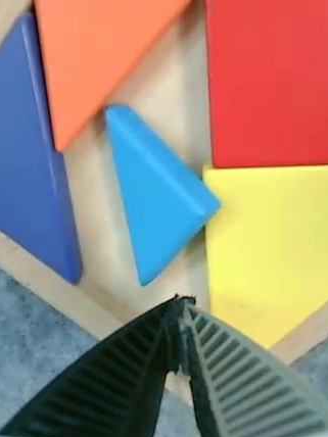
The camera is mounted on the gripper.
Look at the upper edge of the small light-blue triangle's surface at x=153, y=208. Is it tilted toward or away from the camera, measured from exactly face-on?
toward
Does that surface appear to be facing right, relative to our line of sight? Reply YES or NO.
NO
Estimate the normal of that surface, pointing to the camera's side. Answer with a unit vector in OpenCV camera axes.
(-0.54, 0.38, -0.75)
